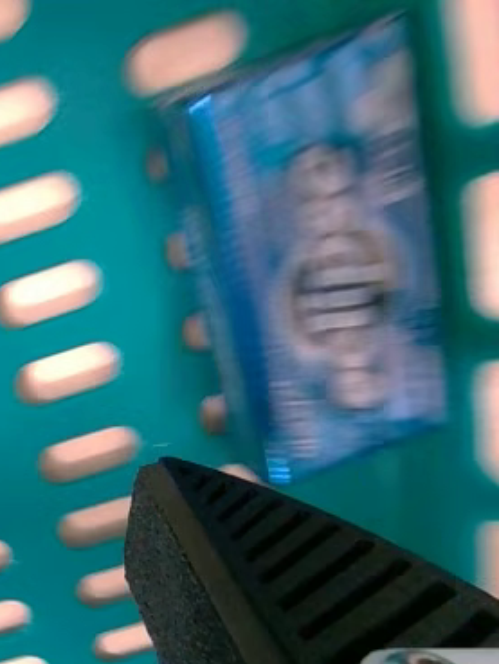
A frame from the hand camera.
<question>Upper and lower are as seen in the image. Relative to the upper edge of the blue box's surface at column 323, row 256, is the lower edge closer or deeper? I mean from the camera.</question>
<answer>Deeper.</answer>
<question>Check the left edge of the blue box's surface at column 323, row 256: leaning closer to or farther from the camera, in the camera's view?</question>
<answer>Closer.</answer>
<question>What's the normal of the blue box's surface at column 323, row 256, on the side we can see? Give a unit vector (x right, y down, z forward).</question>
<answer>(0.42, 0.22, -0.88)</answer>
